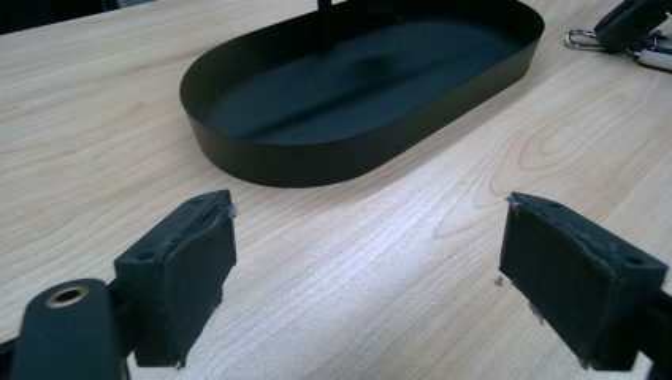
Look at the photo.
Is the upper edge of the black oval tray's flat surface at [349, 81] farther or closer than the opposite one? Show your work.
Normal (right, down, forward): (-0.01, -0.68, -0.74)
Result: farther
